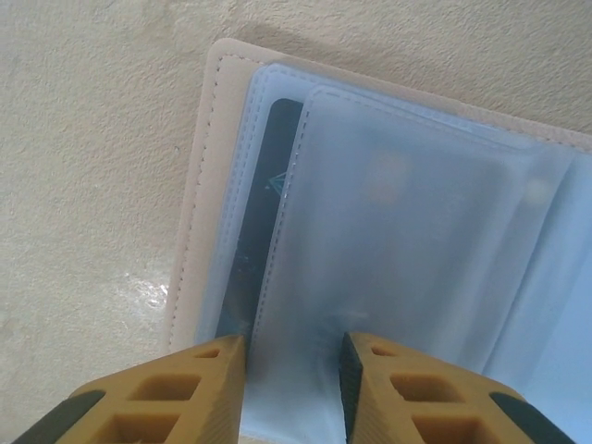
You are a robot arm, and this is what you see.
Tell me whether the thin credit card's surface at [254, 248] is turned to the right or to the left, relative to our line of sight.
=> left
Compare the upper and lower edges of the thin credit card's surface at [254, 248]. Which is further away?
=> lower
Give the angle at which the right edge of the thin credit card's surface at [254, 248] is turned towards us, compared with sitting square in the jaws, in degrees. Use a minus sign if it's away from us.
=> 10
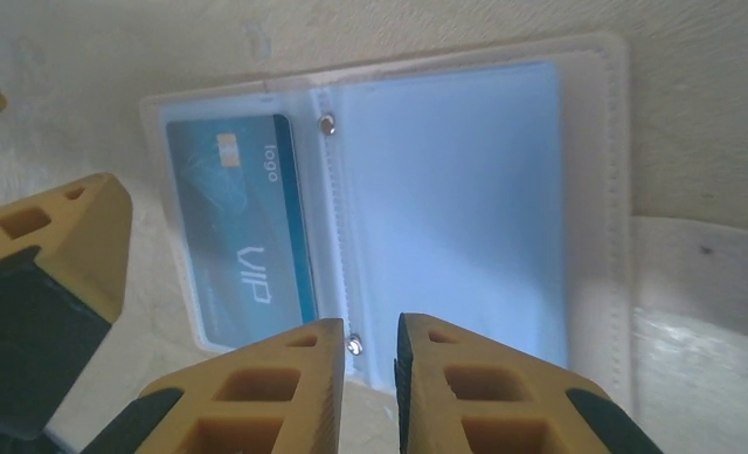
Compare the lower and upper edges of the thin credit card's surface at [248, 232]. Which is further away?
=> lower
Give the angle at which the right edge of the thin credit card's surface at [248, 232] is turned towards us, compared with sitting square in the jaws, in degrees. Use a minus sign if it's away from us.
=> 25
